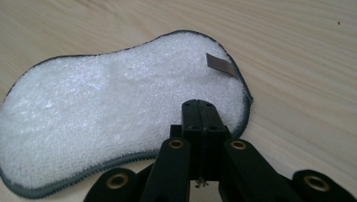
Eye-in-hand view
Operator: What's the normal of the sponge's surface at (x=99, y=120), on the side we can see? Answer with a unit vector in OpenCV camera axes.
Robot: [0.01, -0.44, -0.90]
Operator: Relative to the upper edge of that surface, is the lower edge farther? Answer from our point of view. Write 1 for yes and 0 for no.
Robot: 0
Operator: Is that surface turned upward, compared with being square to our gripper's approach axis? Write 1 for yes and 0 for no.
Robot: 1
